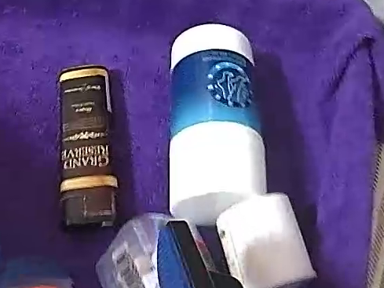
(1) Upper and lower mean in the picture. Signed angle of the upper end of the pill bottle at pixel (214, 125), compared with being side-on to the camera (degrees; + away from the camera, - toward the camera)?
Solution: 32
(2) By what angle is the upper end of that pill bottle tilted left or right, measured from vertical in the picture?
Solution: 0°
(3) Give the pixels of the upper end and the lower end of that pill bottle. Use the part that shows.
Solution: (212, 24) and (212, 225)
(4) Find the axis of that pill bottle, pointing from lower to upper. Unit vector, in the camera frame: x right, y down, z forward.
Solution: [0.03, -0.88, 0.47]
